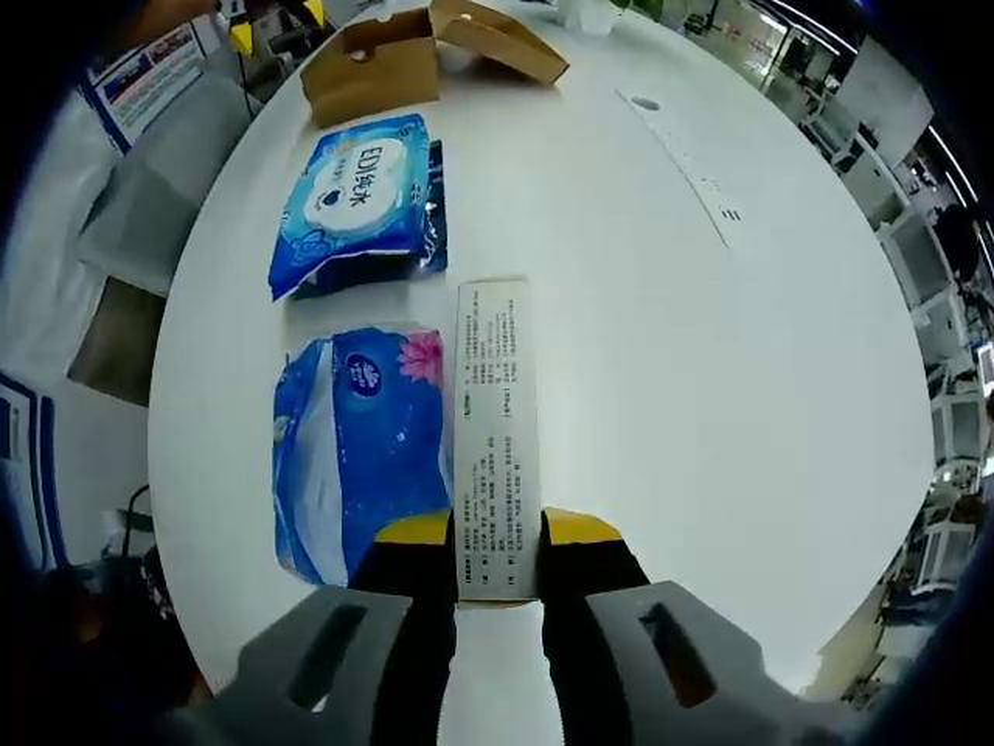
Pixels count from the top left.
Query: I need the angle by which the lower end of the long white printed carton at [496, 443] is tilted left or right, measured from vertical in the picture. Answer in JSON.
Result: {"direction": "right", "degrees": 2}
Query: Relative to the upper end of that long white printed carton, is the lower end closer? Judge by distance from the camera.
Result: Yes.
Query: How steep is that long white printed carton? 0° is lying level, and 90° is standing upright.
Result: 6°.
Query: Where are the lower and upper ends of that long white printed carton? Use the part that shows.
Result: [503, 604] and [489, 279]
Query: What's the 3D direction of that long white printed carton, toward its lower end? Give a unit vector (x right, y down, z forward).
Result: x=0.04, y=0.93, z=-0.38
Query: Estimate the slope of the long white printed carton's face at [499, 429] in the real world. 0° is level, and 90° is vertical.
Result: 7°.
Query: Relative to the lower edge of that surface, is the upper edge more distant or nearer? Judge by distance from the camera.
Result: More distant.
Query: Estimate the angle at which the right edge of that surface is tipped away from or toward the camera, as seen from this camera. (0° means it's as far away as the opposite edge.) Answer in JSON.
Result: {"direction": "toward", "degrees": 3}
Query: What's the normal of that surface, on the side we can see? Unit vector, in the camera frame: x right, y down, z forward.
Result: x=-0.06, y=-0.37, z=-0.93
